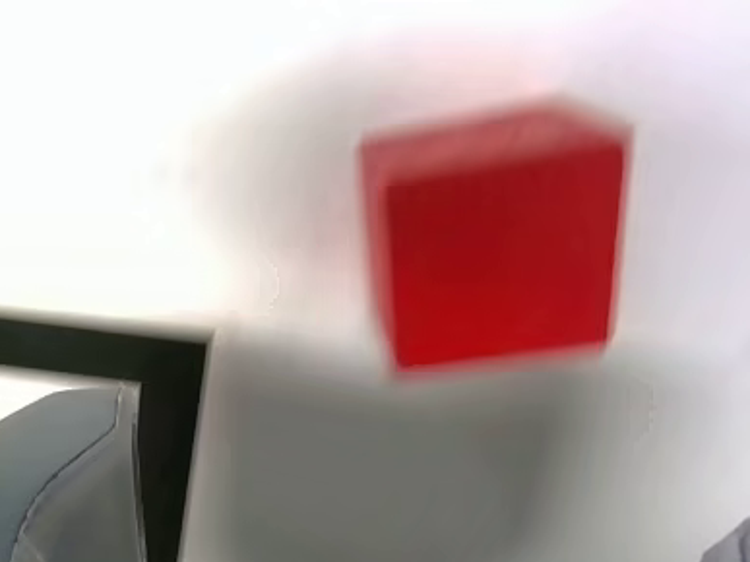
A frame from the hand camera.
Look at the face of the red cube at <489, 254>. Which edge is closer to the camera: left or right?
left
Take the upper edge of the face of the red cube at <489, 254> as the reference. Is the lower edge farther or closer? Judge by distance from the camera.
farther
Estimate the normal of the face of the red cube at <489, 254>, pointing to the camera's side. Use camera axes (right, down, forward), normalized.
x=0.13, y=0.30, z=-0.95
